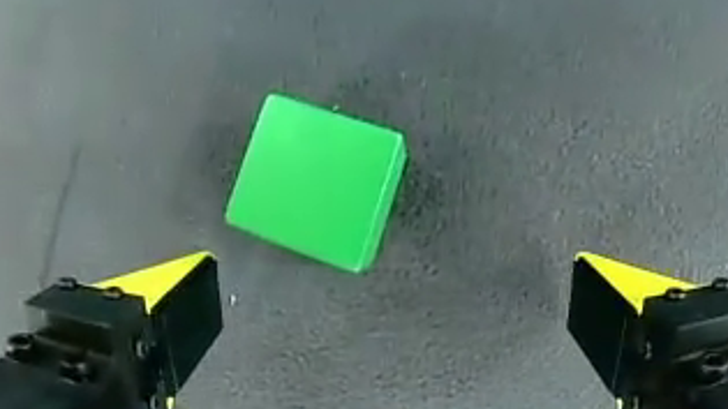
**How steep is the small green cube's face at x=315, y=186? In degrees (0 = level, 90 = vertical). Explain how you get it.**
Normal (right, down, forward): [-0.06, 0.02, -1.00]
Up: [-0.15, -0.04, -0.99]
Result: 6 degrees

